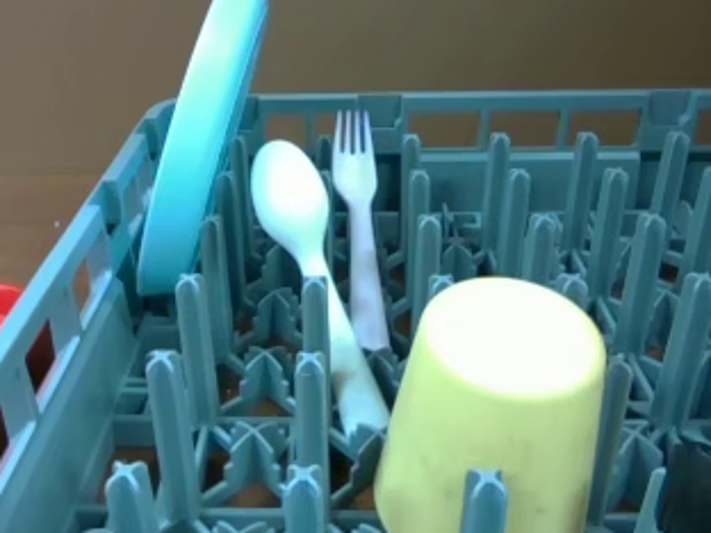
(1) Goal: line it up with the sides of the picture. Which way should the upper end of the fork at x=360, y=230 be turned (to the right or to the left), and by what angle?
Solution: turn it 5 degrees to the right
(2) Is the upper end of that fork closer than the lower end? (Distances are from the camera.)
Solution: no
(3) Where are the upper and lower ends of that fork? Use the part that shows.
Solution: x=350, y=111 and x=370, y=350
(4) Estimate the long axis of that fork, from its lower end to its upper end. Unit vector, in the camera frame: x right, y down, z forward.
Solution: (-0.07, -0.92, 0.38)
